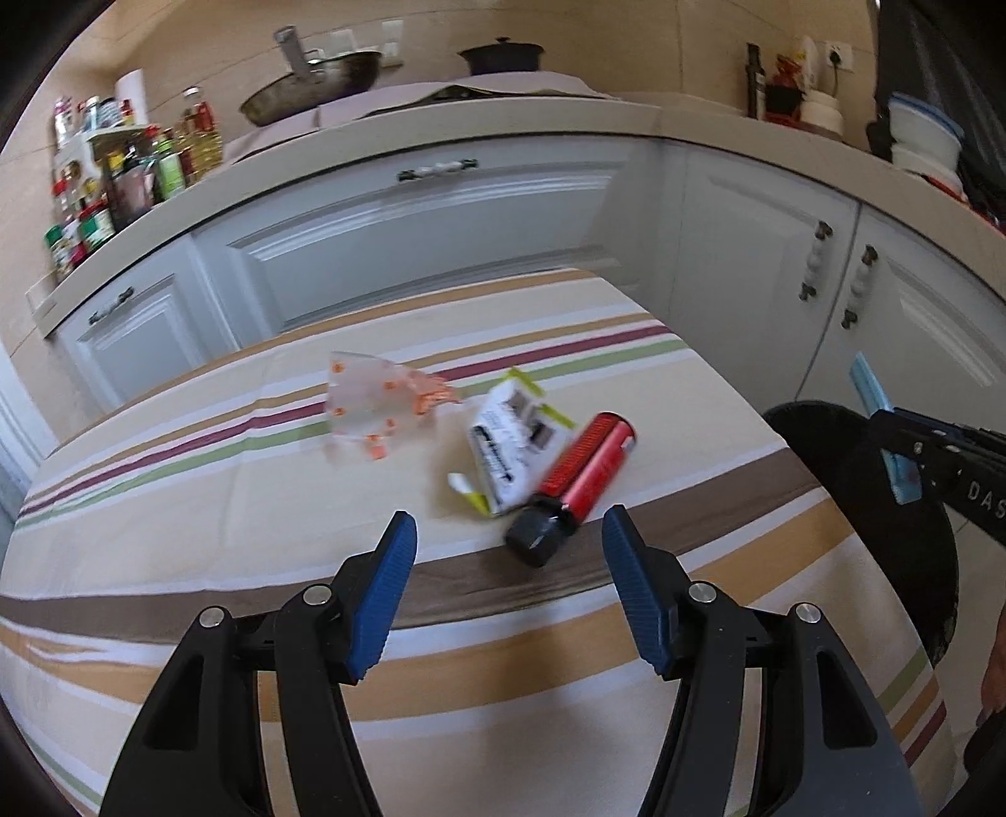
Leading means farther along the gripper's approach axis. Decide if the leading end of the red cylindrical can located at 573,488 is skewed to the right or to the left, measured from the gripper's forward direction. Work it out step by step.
Ends: upper 621,417; lower 521,558
Axis, lower to upper (right, down, forward): [0.60, -0.64, 0.48]
Fingers: [0.00, -0.23, 0.97]
Result: Right
